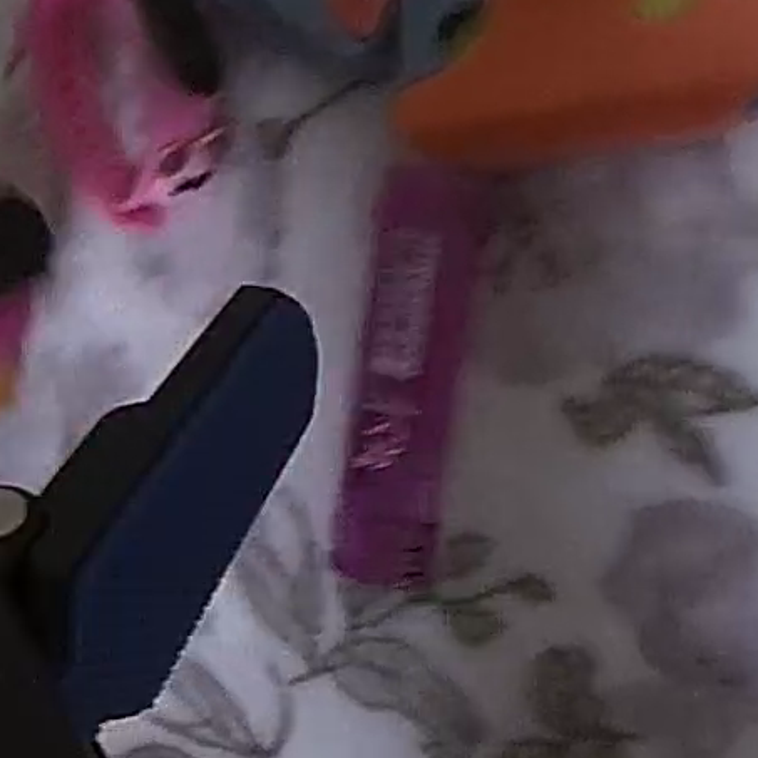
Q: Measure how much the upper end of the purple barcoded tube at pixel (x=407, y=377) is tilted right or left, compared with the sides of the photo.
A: right by 8 degrees
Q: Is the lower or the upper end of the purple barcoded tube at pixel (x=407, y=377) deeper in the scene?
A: lower
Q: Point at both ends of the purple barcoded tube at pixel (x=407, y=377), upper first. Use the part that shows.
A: (x=441, y=167) and (x=381, y=587)
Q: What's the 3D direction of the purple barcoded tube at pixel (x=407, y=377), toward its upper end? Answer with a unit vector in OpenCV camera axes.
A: (0.16, -0.97, -0.16)
